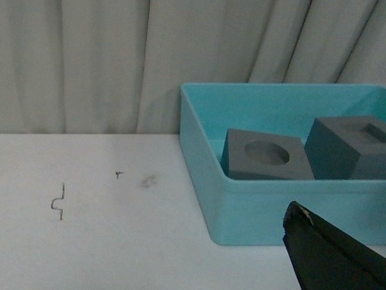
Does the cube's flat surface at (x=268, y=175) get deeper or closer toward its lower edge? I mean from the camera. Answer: closer
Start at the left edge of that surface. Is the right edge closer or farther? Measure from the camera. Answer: farther
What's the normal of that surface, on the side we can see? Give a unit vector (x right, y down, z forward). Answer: (0.14, -0.81, -0.57)
